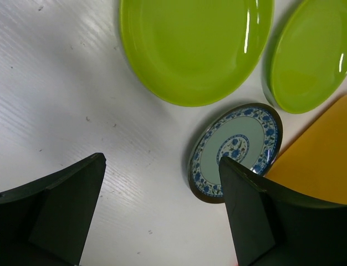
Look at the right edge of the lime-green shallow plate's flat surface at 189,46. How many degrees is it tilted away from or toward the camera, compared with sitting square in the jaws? Away from the camera by 23°.
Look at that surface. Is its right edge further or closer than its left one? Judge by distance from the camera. Further.
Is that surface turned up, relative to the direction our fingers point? Yes.
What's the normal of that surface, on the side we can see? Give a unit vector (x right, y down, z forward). [0.40, 0.40, -0.82]
